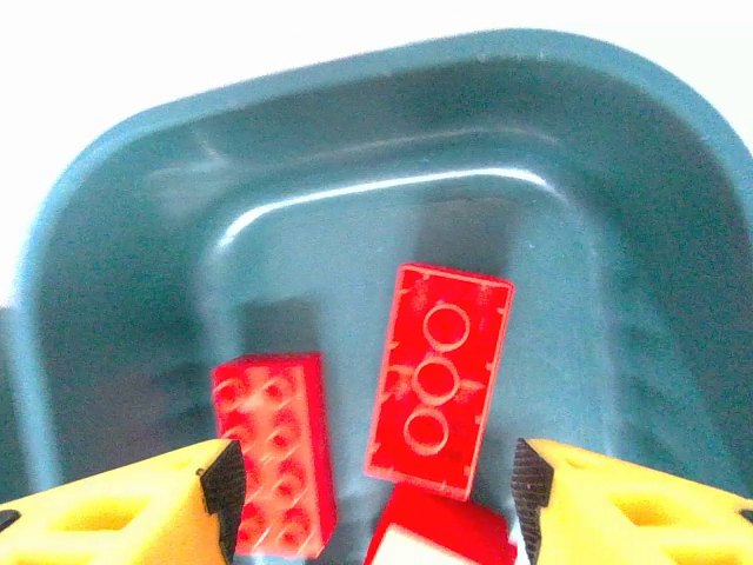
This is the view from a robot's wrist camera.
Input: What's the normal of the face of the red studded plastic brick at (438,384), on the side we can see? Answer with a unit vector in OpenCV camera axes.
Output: (-0.22, 0.08, -0.97)
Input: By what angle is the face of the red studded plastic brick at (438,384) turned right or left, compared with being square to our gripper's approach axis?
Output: Left by 14 degrees
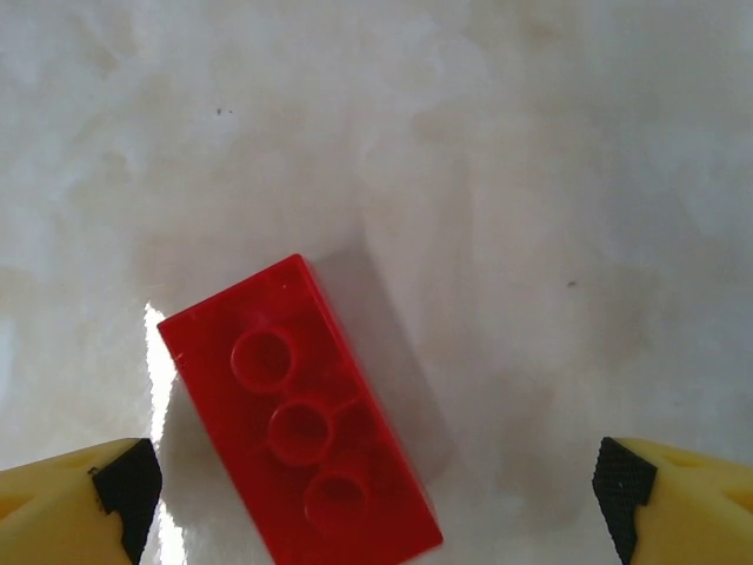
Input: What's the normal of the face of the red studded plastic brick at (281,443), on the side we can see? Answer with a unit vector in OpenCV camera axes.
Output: (0.02, 0.00, -1.00)
